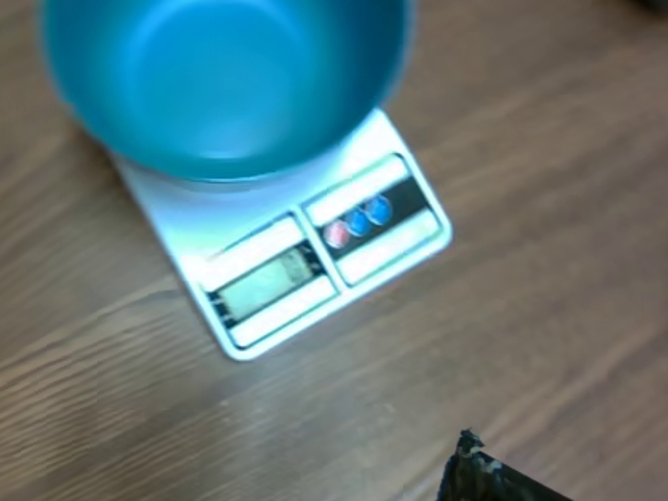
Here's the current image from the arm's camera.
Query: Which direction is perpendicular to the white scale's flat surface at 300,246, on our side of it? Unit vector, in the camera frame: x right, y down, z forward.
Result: [0.28, -0.11, -0.95]
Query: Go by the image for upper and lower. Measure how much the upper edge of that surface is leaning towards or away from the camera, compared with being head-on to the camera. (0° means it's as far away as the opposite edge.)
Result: Away from the camera by 7 deg.
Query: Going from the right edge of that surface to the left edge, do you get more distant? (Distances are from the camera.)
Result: No.
